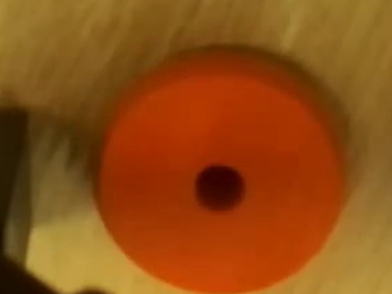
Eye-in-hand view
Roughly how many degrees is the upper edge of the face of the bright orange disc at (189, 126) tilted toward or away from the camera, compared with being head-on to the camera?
22 degrees toward the camera

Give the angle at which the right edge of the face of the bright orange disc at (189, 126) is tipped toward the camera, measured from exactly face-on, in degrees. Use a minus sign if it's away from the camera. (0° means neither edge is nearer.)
2

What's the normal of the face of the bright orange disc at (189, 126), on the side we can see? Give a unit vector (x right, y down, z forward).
[-0.02, 0.40, -0.92]

